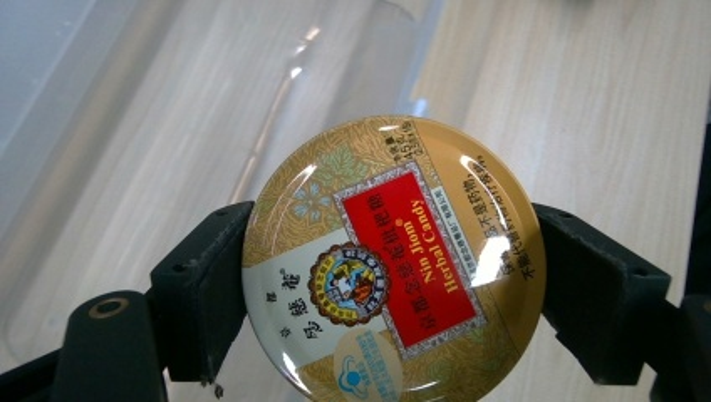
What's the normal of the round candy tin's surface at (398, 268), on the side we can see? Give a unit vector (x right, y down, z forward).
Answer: [0.00, -0.07, -1.00]
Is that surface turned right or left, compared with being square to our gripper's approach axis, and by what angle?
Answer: 0°.
